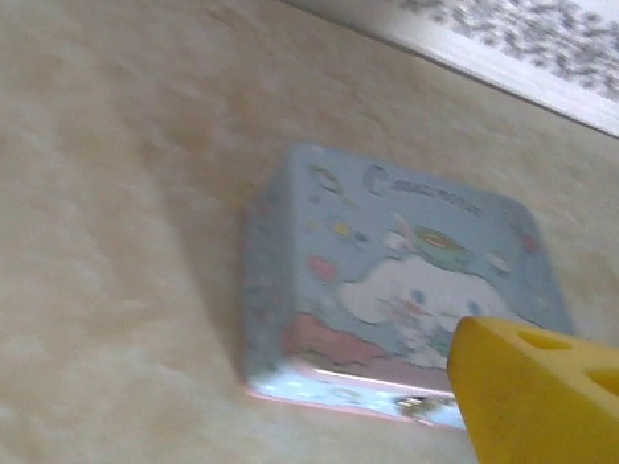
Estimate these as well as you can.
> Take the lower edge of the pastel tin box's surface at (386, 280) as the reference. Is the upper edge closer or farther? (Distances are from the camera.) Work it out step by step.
Normal (right, down, forward): (0.48, -0.43, -0.76)
Result: farther
